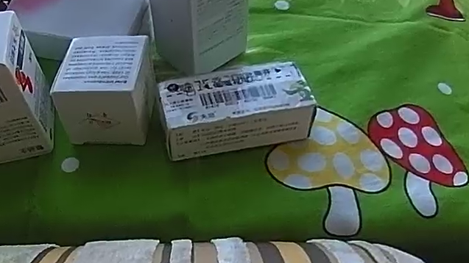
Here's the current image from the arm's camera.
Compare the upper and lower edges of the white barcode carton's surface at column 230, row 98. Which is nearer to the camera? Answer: The lower edge.
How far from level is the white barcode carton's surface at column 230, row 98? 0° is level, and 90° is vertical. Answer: 1 degree.
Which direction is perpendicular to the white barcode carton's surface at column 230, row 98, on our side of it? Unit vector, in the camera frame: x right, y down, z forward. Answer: [0.04, -0.63, -0.78]
